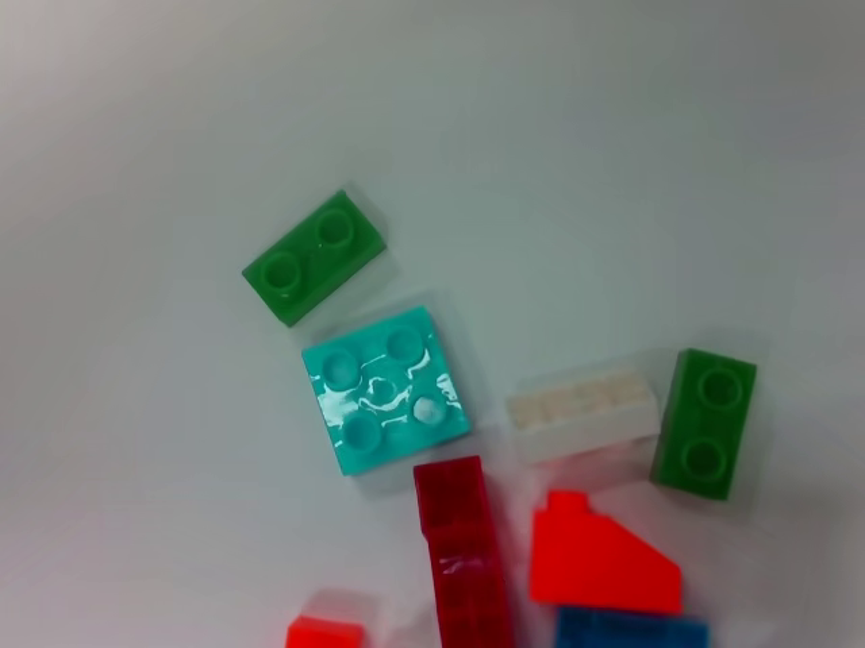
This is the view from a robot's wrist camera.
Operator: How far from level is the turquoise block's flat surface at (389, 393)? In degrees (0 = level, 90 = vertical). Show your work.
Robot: Normal (right, down, forward): (-0.05, -0.17, -0.98)
Up: (-0.07, -0.15, -0.99)
Result: 1°
